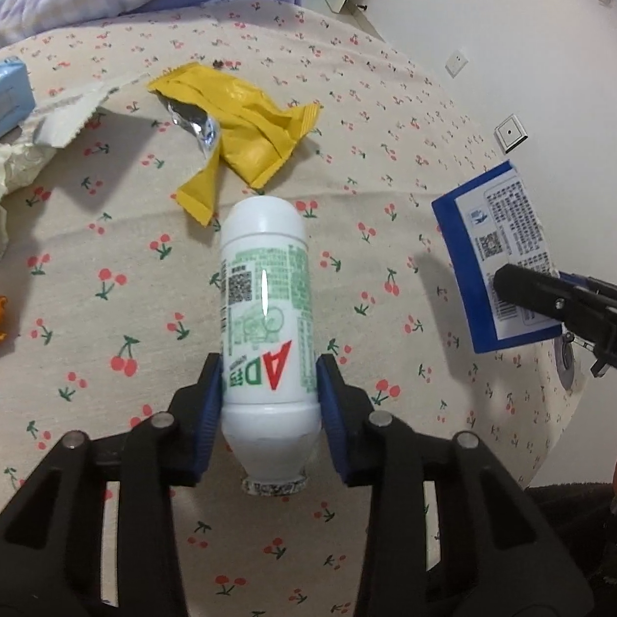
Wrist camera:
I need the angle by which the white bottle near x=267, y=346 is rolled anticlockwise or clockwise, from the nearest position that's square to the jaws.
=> 2° anticlockwise
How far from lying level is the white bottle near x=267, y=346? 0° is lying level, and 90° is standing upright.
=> 2°
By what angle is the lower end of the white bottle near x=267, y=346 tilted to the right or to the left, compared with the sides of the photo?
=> 2° right
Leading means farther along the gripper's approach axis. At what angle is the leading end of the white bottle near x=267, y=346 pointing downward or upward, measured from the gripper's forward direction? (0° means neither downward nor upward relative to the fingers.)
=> 57° up
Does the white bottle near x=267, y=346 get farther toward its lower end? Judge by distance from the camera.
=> no
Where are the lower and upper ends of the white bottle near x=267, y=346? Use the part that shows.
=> x=272, y=495 and x=262, y=196
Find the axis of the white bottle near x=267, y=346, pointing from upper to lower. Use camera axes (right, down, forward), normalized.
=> [0.07, 0.97, -0.23]
